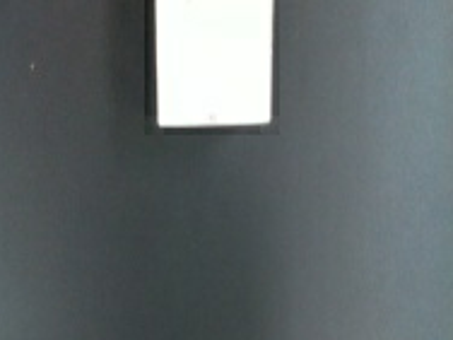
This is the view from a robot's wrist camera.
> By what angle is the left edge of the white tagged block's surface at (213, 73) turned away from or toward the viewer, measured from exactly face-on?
6° toward
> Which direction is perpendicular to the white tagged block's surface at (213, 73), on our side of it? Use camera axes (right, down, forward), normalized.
x=0.14, y=0.06, z=-0.99
